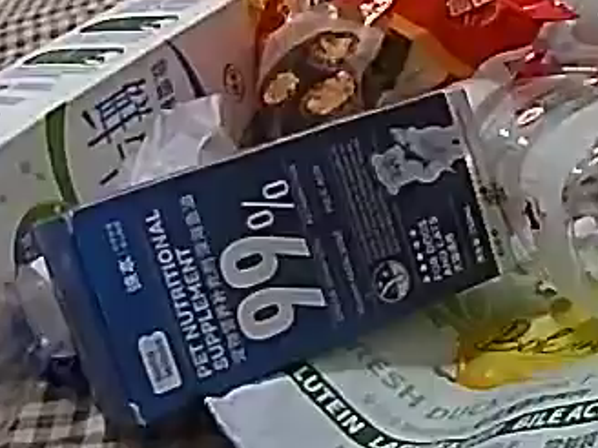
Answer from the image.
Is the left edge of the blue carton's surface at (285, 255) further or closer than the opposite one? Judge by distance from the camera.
Closer

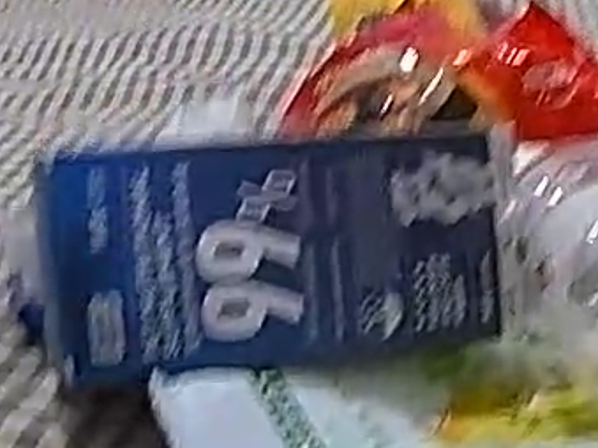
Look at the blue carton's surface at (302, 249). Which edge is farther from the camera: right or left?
Right

